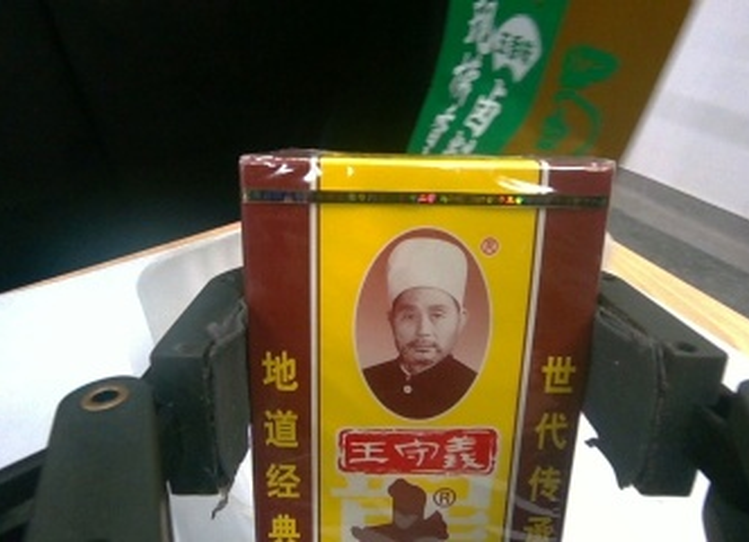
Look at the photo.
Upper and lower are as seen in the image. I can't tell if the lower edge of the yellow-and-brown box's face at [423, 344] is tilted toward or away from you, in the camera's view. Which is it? away from me
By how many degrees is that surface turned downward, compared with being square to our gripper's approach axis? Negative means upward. -6
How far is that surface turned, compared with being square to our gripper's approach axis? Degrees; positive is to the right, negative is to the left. 0
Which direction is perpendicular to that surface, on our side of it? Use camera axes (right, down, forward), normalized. x=0.02, y=0.21, z=-0.98
